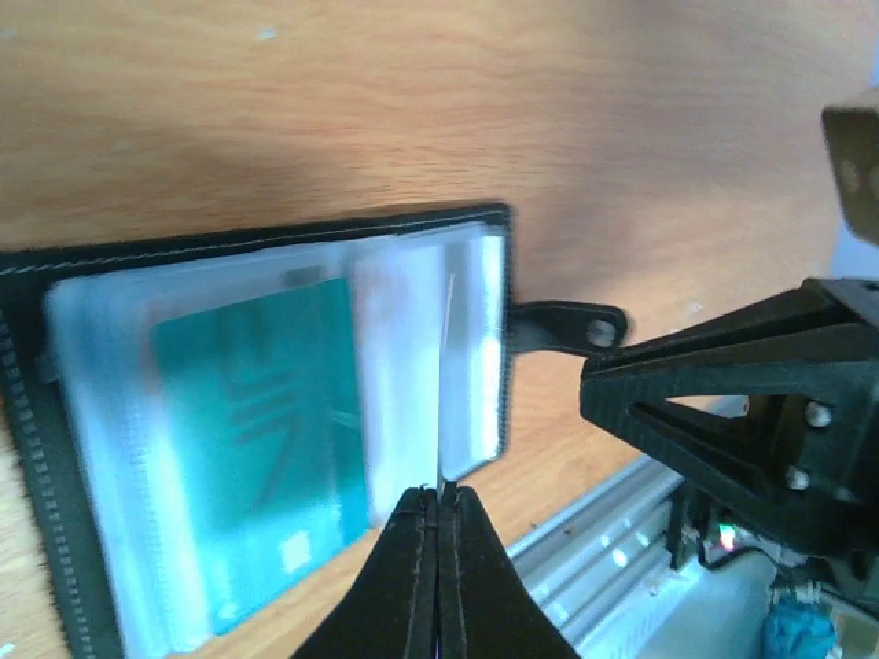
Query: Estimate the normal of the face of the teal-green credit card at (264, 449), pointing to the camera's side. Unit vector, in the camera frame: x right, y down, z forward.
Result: x=0.74, y=0.18, z=-0.65
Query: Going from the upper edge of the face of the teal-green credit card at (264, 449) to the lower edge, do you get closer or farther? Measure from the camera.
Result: Farther
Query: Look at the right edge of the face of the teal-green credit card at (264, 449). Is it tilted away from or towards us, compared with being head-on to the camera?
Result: Away
